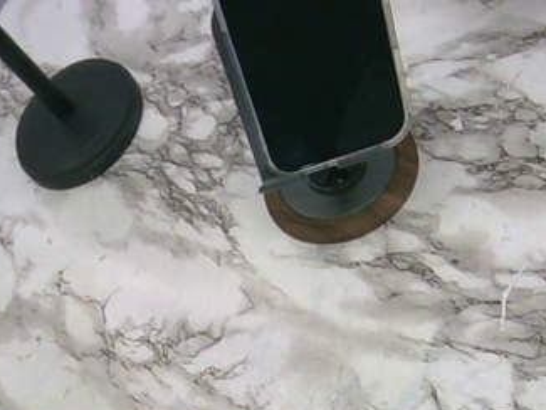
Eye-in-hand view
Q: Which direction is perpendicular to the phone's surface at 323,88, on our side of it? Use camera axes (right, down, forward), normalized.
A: x=-0.10, y=0.34, z=-0.94
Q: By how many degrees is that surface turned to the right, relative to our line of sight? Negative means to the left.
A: -2
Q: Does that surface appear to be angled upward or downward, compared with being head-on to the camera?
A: down
